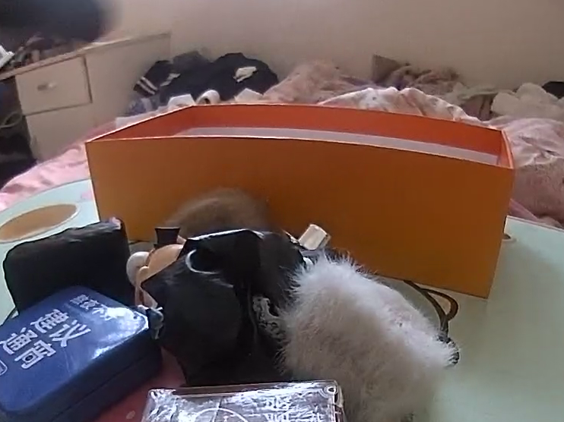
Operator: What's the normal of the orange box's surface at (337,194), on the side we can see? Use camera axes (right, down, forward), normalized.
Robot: (-0.38, 0.37, -0.85)
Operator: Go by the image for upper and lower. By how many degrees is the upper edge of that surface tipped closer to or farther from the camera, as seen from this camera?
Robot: 20° closer.
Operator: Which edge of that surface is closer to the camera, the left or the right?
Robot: Right.
